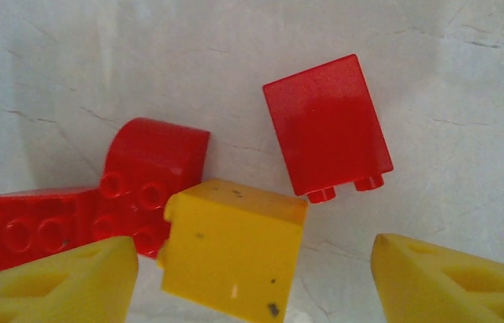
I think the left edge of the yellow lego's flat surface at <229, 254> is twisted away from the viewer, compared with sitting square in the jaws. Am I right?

Yes

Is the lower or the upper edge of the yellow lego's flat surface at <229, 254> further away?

The lower edge

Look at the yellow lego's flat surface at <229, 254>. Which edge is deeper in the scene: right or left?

The left edge

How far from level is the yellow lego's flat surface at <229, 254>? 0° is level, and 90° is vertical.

0 deg

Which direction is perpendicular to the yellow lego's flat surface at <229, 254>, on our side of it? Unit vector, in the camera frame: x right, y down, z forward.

(-0.23, 0.09, -0.97)

